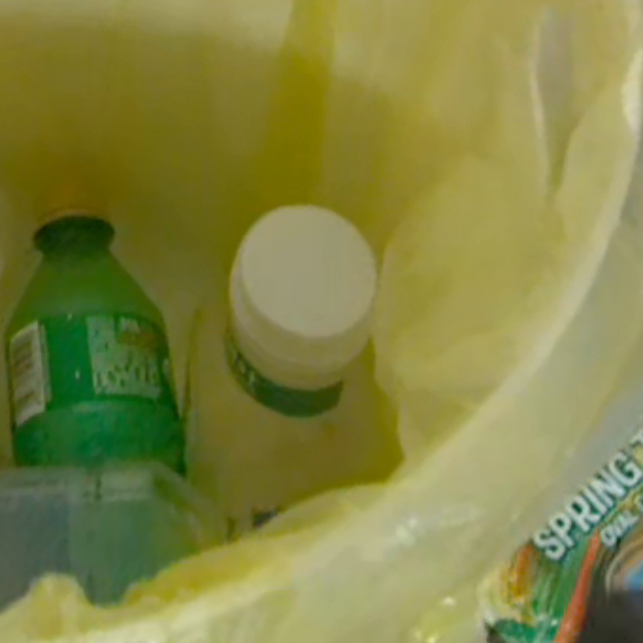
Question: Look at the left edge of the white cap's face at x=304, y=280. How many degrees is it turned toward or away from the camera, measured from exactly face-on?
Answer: 7° toward

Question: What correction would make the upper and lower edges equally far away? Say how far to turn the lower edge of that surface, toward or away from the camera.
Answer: turn it 22° away from the camera

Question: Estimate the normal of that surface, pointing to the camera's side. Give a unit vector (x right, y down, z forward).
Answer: [0.13, -0.35, -0.93]

